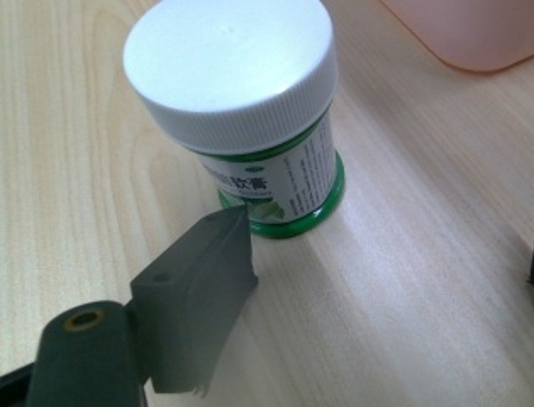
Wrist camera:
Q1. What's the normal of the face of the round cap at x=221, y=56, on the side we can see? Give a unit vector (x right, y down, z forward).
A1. [-0.24, -0.46, -0.85]

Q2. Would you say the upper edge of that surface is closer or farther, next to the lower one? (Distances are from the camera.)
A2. farther

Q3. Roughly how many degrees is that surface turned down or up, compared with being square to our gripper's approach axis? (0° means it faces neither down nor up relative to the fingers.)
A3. 45° up

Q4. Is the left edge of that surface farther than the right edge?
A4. yes

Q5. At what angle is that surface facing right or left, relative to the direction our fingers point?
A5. 3° left

